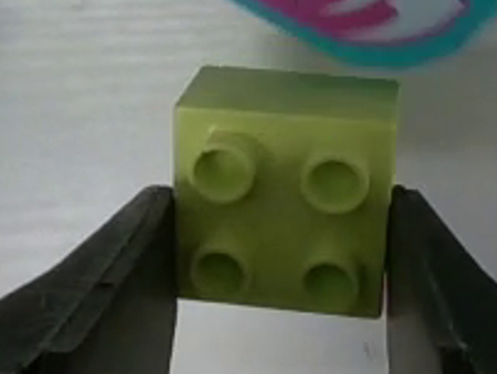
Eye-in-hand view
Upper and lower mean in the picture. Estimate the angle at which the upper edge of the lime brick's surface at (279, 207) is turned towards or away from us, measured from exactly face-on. towards us by 24°
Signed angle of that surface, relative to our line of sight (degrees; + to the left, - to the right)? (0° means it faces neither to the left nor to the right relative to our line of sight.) 7
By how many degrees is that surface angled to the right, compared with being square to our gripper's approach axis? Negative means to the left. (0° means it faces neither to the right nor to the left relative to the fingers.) -4
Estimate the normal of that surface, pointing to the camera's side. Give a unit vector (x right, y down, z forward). (-0.14, 0.38, -0.92)
